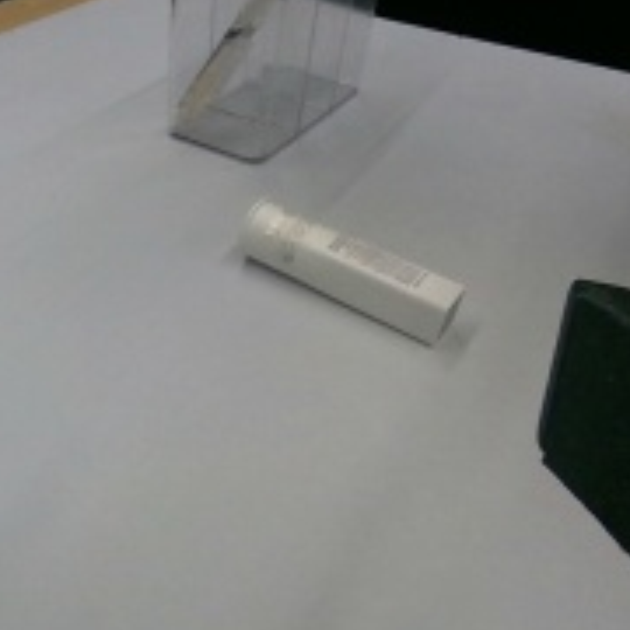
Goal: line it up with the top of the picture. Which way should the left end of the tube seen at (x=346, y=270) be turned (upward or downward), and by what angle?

Turn it 24° down

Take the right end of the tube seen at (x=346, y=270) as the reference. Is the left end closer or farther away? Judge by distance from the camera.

Farther away

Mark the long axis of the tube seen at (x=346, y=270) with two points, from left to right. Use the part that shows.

(x=242, y=224) and (x=453, y=319)

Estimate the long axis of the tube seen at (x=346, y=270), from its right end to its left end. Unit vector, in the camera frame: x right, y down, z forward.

x=-0.86, y=-0.43, z=0.29

